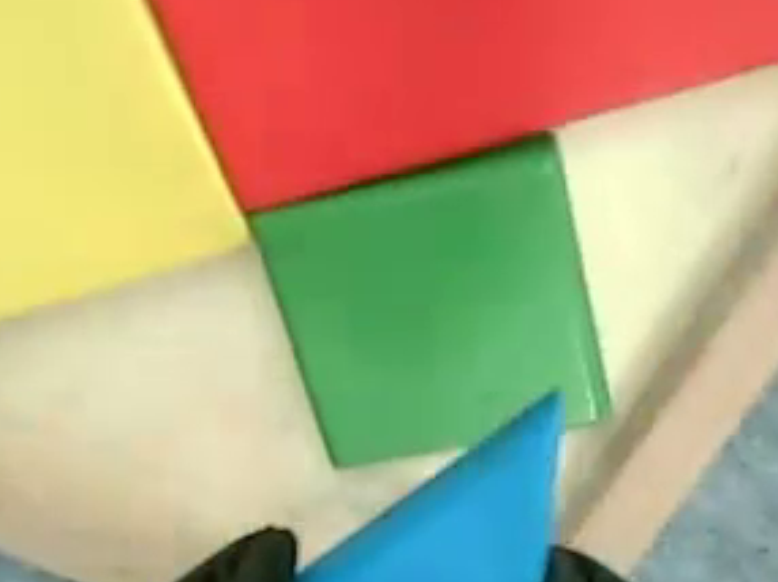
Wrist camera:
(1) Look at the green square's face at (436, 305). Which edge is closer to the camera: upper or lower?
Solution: The upper edge
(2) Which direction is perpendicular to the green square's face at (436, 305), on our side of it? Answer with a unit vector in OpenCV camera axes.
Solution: x=-0.10, y=0.44, z=-0.89
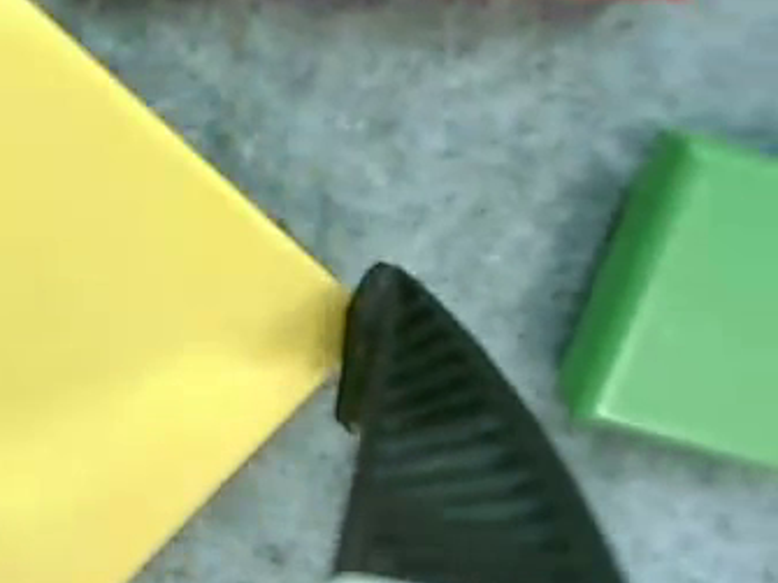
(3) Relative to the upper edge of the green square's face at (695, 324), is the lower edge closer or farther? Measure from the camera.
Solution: Farther
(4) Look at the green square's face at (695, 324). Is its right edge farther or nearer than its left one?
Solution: Farther
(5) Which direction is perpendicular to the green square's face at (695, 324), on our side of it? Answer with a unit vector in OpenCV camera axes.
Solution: x=0.23, y=0.36, z=-0.91
